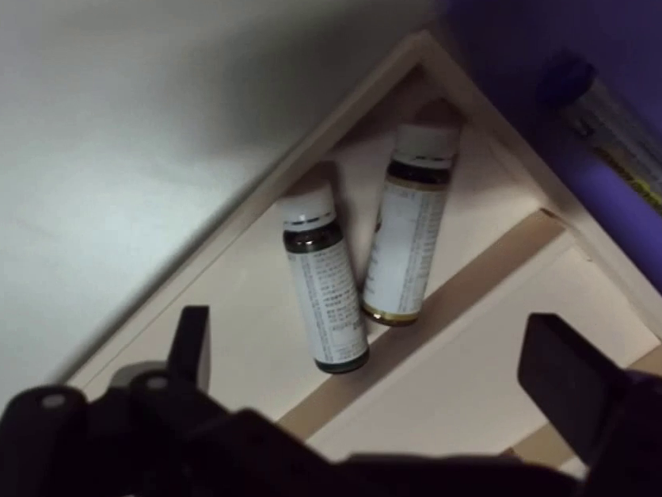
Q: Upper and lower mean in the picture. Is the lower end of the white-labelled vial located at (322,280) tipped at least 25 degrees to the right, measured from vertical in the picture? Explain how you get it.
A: Ends: lower (344,372); upper (301,190)
Result: No.
